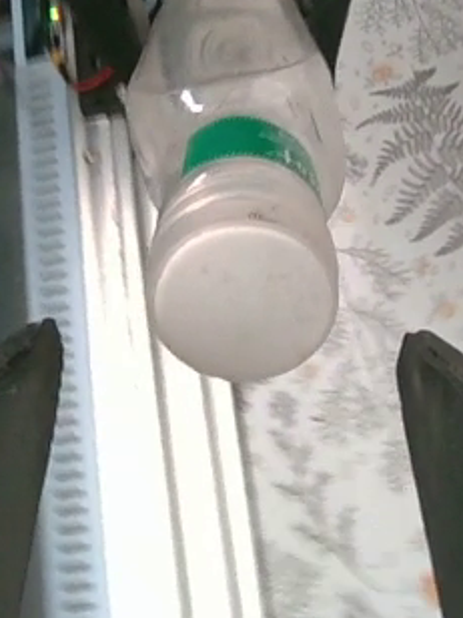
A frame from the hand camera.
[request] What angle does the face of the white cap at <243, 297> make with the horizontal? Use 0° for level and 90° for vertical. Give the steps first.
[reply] Normal (right, down, forward): x=0.00, y=0.43, z=-0.90
Up: x=-0.15, y=-0.23, z=-0.96
Result: 40°
